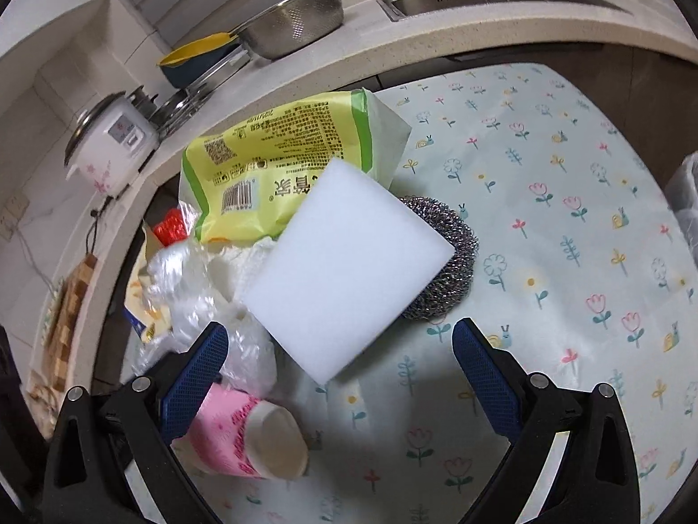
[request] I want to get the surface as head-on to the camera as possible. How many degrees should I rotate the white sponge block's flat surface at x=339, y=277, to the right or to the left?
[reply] Turn it right by 22°.
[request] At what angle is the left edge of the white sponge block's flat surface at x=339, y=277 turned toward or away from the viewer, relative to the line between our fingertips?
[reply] Away by 21°.
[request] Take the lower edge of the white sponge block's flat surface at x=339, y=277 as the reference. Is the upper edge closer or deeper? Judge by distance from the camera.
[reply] Closer.
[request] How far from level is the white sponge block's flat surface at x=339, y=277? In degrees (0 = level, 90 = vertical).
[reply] 34°.
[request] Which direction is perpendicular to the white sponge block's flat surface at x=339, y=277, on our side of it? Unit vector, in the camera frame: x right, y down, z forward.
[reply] (-0.33, 0.10, -0.94)
